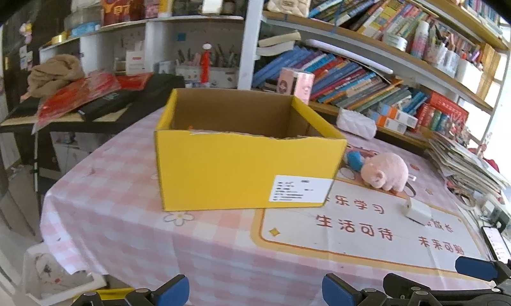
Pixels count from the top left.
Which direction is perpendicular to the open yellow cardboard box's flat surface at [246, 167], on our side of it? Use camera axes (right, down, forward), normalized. x=0.20, y=0.49, z=-0.85
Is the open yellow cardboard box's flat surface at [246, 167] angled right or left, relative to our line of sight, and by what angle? 12 degrees right
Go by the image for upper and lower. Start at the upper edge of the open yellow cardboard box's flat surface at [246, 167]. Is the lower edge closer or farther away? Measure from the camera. farther away
